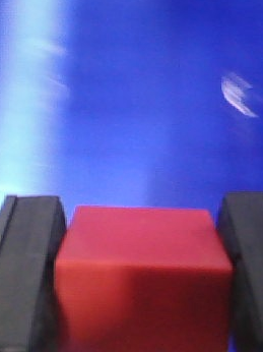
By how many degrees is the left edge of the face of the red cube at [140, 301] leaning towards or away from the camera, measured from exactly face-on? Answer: 0°
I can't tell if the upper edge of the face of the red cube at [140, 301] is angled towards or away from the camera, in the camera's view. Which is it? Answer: towards
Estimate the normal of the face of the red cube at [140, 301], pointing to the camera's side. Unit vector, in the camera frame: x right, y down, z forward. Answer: [-0.02, 0.38, -0.93]
